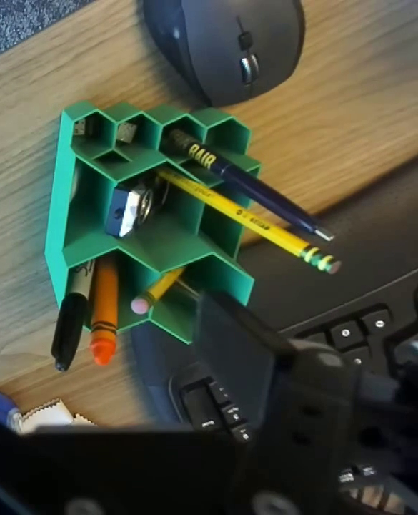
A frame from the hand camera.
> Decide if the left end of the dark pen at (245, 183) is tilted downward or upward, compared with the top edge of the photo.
upward
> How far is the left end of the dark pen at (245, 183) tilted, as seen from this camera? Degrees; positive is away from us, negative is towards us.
33
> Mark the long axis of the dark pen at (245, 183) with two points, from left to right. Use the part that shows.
(168, 132) and (332, 239)
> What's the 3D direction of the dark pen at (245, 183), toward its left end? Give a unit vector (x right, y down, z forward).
(-0.63, -0.59, 0.50)
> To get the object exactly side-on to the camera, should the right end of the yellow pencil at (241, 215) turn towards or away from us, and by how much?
turn it 34° away from us
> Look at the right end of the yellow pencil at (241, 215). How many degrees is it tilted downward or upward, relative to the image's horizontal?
30° downward
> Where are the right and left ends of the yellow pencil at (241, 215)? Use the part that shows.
(337, 270) and (157, 167)
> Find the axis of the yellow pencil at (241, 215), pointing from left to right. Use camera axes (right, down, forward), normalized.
(0.67, 0.51, -0.54)
